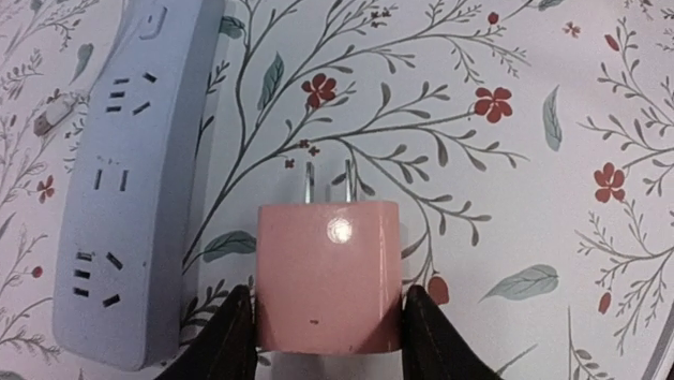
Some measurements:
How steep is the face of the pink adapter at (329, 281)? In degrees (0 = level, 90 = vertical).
4 degrees

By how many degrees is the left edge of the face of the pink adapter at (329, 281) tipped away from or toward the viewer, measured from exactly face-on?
9 degrees away from the viewer

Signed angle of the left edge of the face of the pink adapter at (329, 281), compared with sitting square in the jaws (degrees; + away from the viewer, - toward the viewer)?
9

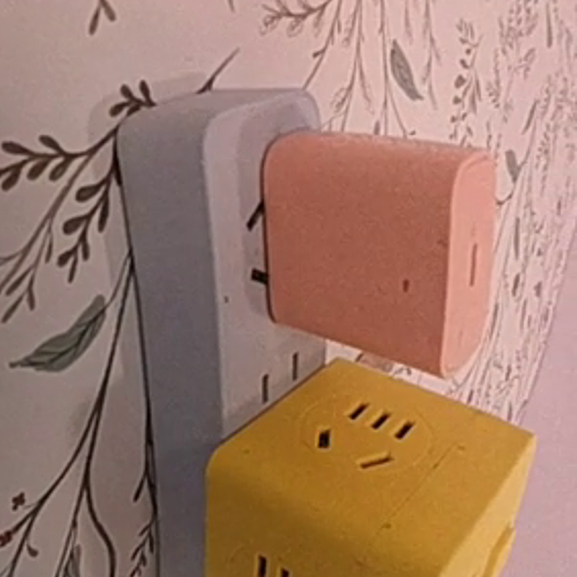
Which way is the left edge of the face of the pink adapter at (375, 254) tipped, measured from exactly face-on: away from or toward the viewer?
Away from the viewer

